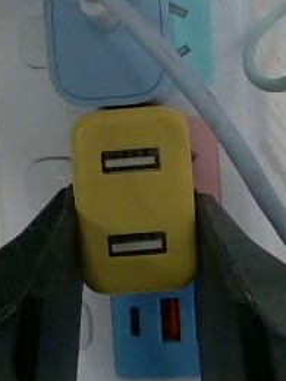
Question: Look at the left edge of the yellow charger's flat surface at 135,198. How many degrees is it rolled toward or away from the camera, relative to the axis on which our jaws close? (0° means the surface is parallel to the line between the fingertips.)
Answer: away by 1°

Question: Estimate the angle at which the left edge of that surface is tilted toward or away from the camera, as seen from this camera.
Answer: away by 2°

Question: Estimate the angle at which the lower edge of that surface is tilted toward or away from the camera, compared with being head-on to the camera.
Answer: away by 7°

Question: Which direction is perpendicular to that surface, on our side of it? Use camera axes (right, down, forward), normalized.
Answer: (-0.03, 0.10, -0.99)

